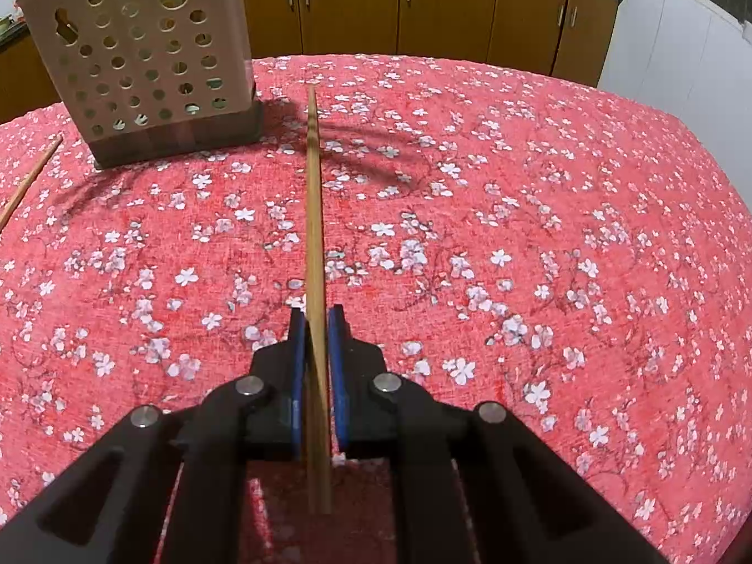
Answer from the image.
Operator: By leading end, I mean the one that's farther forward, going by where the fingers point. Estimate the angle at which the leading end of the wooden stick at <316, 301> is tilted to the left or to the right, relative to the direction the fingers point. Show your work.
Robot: Ends: upper <312, 85>; lower <320, 513>
Axis, lower to upper (right, down, forward): [-0.12, -0.84, 0.52]
Fingers: [-0.17, -0.38, 0.91]
Result: left by 1 degree
